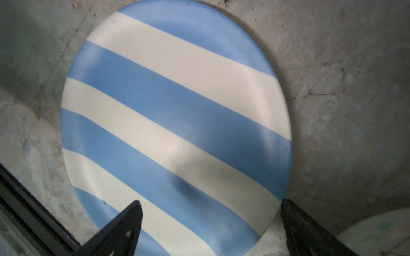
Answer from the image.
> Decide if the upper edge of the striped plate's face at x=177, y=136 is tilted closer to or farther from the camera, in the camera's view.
Closer
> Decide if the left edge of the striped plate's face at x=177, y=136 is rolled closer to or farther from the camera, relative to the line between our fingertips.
Farther
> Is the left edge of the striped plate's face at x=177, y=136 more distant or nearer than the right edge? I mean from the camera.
More distant
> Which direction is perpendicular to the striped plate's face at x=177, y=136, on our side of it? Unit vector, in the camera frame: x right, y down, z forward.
(-0.29, 0.10, -0.95)
